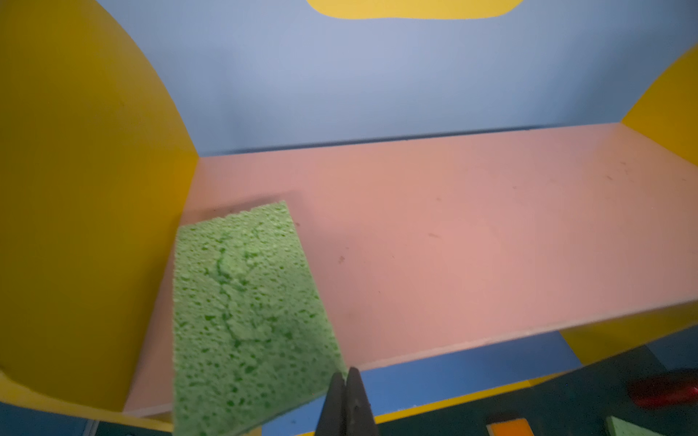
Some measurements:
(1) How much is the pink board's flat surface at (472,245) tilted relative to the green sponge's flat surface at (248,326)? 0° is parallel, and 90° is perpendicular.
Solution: 1 deg
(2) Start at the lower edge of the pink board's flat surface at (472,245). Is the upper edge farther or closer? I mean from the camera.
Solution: farther
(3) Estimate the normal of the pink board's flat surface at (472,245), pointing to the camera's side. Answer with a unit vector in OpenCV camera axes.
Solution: x=0.05, y=-0.69, z=-0.72
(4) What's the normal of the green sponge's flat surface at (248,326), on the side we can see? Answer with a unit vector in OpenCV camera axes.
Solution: x=0.07, y=-0.69, z=-0.72
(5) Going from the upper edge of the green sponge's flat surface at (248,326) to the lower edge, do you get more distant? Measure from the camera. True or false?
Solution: false
